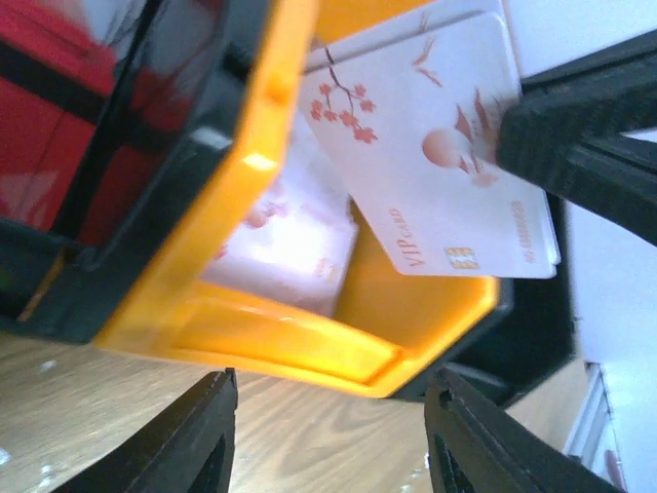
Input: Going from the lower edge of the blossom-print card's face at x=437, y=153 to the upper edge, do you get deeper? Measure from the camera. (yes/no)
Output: no
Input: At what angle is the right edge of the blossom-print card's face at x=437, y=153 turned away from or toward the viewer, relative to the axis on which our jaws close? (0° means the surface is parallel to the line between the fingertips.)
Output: toward by 21 deg
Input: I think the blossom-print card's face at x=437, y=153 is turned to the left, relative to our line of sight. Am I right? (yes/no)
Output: yes
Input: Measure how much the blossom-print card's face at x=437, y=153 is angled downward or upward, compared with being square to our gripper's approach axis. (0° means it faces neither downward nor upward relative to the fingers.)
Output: down by 30 deg
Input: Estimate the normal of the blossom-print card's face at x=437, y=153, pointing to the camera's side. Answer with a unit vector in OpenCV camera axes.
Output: [-0.36, 0.76, -0.54]
